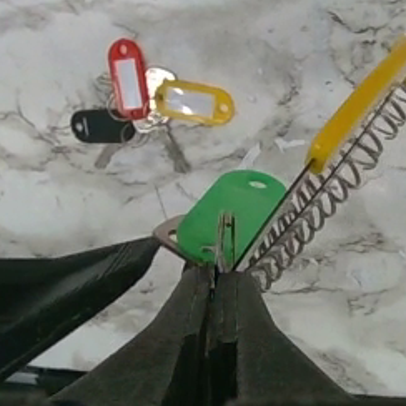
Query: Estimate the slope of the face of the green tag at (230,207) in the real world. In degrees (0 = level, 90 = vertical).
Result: 74 degrees.
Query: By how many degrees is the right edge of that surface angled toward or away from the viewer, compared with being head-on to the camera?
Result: 7 degrees toward the viewer.
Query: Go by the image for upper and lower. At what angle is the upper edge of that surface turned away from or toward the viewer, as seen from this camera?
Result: 51 degrees away from the viewer.
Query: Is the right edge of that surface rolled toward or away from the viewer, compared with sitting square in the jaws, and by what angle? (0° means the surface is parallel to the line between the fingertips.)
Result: 4 degrees toward the viewer.
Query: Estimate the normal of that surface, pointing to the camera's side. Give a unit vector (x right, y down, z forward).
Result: x=-0.11, y=-0.77, z=-0.62
